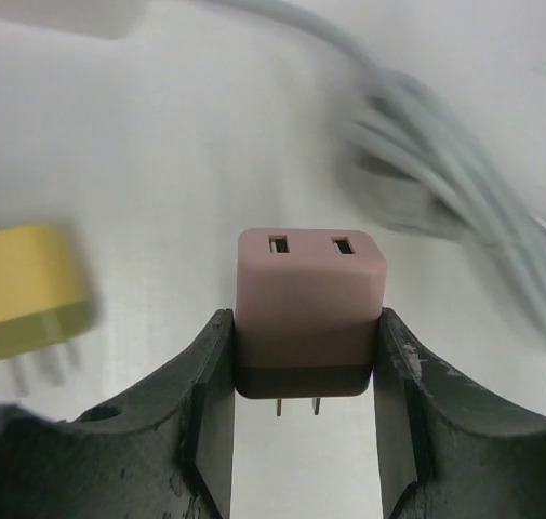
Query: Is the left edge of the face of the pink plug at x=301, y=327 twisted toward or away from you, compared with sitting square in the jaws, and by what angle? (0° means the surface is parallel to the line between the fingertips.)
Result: 6 degrees toward.
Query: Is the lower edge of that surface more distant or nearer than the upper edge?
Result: More distant.
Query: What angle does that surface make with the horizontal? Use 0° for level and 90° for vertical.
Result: 21 degrees.
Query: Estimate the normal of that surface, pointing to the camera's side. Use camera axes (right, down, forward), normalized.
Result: [0.02, 0.34, -0.94]
